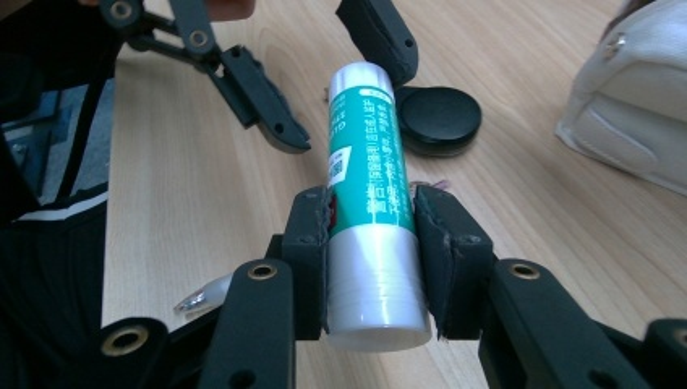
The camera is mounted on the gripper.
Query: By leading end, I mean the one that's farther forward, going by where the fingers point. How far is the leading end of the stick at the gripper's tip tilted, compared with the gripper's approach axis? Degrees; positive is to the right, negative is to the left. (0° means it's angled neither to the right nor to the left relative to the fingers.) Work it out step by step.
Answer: Ends: upper (357, 62); lower (377, 351)
Axis, lower to upper (right, down, forward): [-0.02, -0.81, 0.59]
Fingers: [-0.01, -0.31, 0.95]
Result: -1
